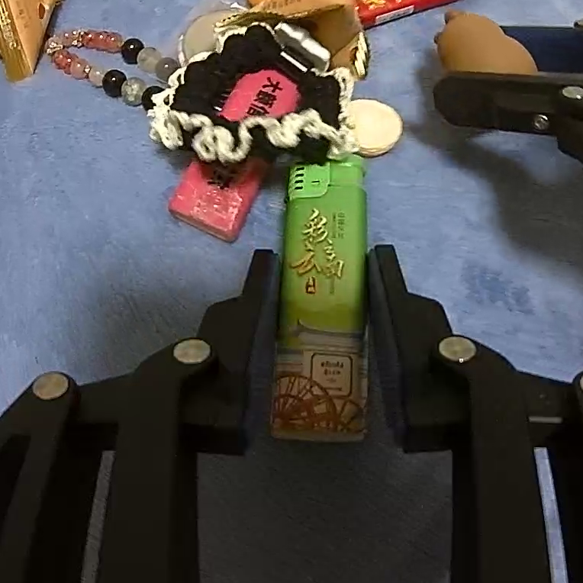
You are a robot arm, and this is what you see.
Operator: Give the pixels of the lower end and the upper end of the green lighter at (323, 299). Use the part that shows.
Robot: (317, 442) and (328, 154)
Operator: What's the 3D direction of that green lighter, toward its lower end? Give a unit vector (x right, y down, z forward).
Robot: (-0.07, 0.94, -0.33)
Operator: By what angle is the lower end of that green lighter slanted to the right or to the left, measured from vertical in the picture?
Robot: 2 degrees to the left
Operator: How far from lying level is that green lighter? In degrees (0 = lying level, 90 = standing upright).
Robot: 0 degrees
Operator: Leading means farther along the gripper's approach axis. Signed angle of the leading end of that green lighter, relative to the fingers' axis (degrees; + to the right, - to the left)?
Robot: 3
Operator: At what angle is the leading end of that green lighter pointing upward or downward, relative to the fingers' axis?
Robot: 37 degrees upward
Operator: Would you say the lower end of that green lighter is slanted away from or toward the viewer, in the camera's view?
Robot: toward the viewer
